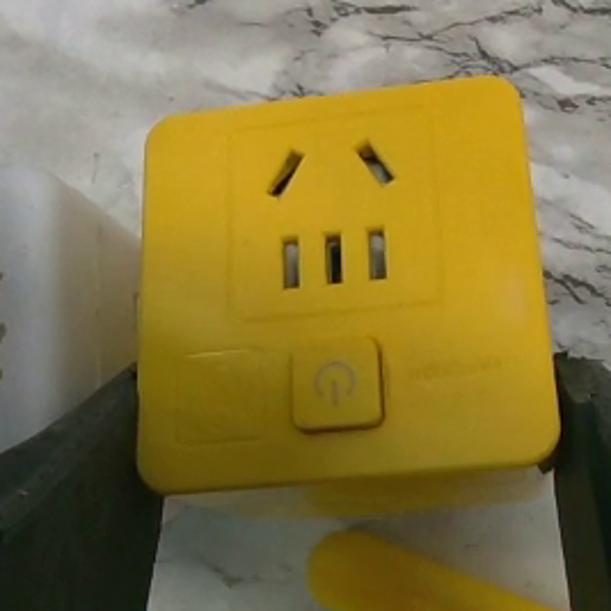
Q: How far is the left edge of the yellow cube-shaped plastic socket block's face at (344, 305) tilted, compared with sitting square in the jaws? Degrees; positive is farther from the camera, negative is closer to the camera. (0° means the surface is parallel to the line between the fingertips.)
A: 6
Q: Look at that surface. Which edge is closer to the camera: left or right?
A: right
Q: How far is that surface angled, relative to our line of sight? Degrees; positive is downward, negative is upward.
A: -15
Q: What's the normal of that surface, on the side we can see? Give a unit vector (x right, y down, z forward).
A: x=-0.24, y=-0.25, z=-0.94
